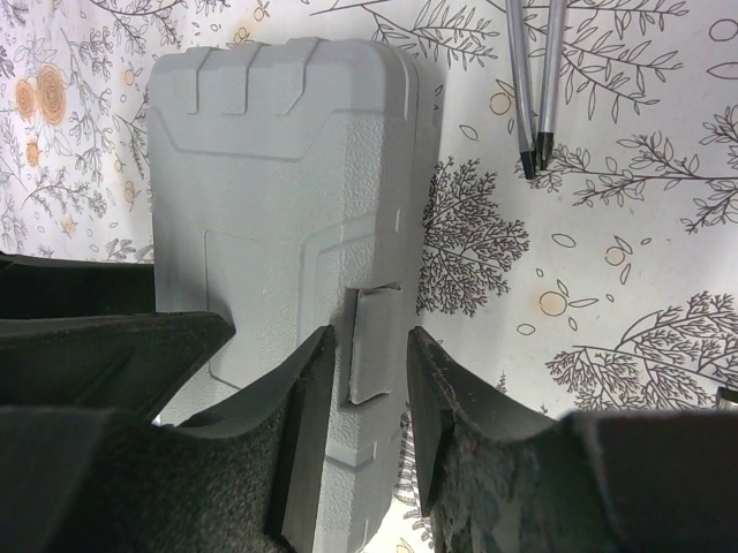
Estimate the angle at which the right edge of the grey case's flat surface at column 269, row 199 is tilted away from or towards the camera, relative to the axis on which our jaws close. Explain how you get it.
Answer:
Normal (right, down, forward): [-0.51, 0.19, -0.84]
Line between the fingertips: [1.00, 0.00, -0.02]
Result: 30 degrees towards.
